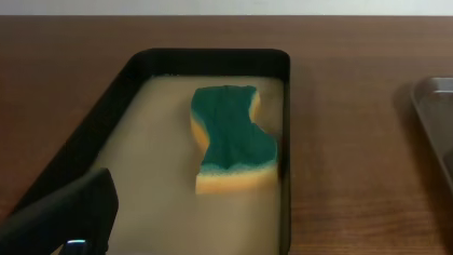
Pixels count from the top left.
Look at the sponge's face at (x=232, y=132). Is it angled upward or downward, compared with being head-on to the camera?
upward
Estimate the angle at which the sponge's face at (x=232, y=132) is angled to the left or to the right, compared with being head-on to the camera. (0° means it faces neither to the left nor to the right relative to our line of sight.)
7° to the left
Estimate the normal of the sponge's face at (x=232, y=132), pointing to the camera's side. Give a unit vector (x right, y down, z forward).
(-0.09, -0.73, -0.67)
